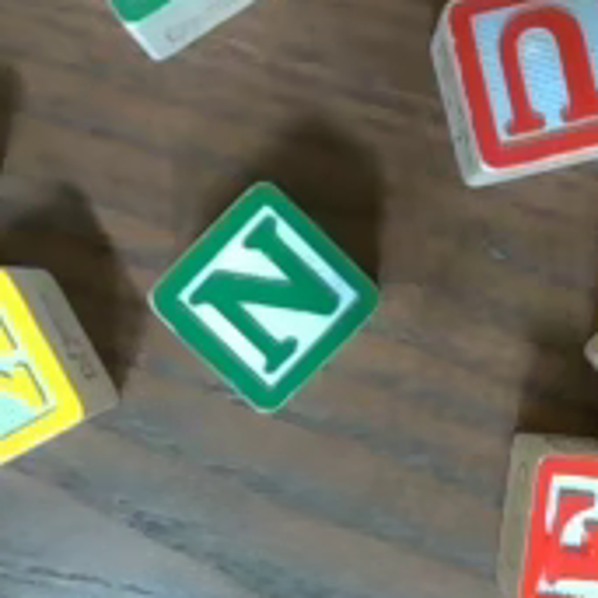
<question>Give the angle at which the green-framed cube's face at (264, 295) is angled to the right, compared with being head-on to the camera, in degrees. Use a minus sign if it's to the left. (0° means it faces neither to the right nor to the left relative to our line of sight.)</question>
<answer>-3</answer>
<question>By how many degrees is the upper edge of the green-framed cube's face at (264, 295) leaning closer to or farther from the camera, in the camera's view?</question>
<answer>0 deg</answer>
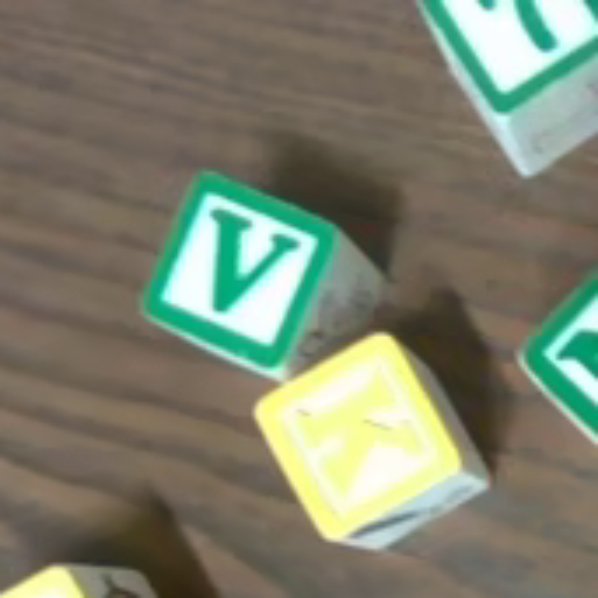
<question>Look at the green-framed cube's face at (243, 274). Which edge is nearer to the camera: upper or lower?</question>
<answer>The lower edge</answer>
